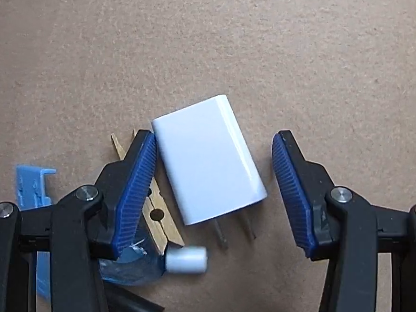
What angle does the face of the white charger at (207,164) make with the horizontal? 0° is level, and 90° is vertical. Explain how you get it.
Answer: Normal (right, down, forward): x=-0.19, y=-0.07, z=-0.98
Up: x=-0.10, y=-0.03, z=-0.99
Result: 6°
